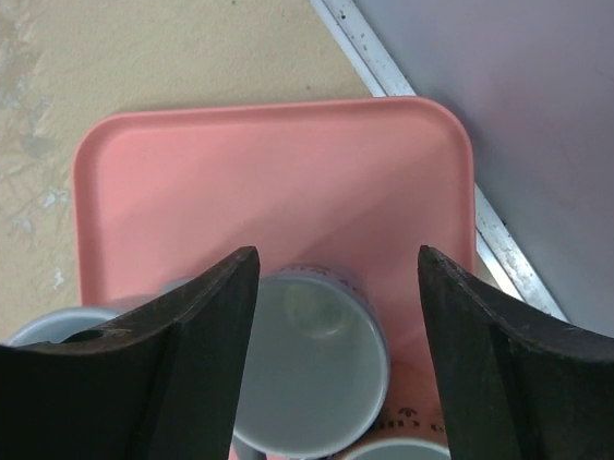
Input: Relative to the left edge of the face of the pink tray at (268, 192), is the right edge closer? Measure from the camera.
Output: Yes.
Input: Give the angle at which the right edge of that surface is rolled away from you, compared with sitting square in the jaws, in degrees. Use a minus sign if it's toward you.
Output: -4
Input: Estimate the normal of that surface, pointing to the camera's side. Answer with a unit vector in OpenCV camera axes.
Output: [-0.16, 0.10, -0.98]
